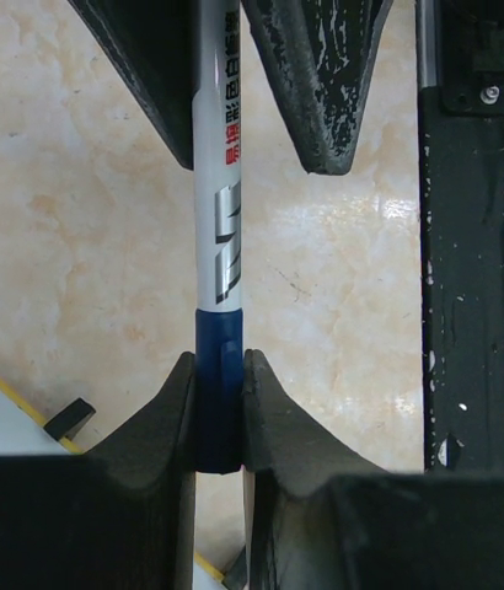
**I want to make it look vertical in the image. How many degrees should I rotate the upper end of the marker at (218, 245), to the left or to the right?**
0 deg

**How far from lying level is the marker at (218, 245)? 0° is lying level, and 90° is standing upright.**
18 deg

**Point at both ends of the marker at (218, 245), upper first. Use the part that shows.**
(217, 0) and (220, 472)

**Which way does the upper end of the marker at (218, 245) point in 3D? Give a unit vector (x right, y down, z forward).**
x=0.01, y=-0.98, z=-0.20

